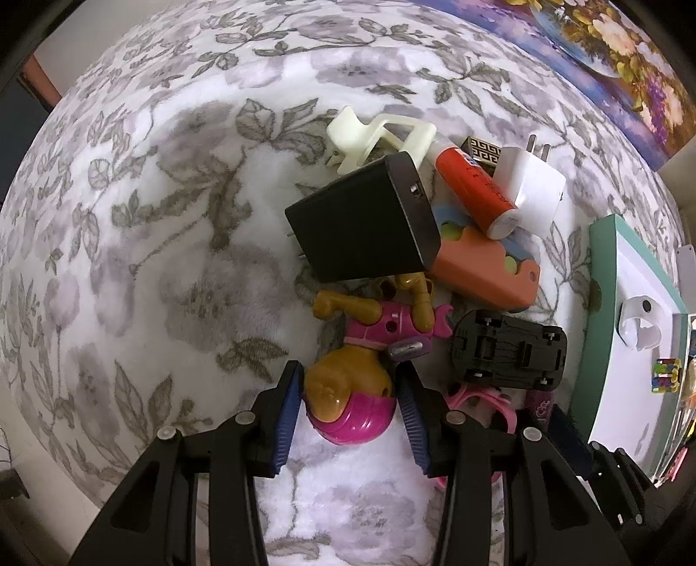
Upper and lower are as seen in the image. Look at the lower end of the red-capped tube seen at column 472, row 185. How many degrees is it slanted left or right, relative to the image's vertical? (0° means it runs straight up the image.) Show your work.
Ends: lower column 508, row 235; upper column 432, row 139
Result: right by 39°

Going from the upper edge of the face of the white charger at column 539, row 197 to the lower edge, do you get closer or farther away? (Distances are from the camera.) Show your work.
Normal (right, down, forward): (-0.04, 0.44, -0.90)
Result: farther away

